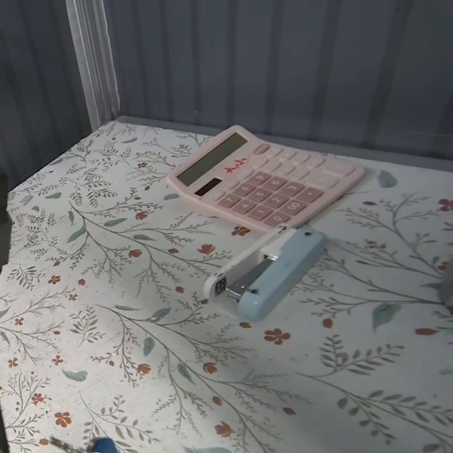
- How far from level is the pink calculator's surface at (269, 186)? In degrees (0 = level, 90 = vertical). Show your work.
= Normal (right, down, forward): x=0.07, y=-0.72, z=-0.69
Up: x=-0.03, y=-0.78, z=-0.63
Result: 7 degrees.
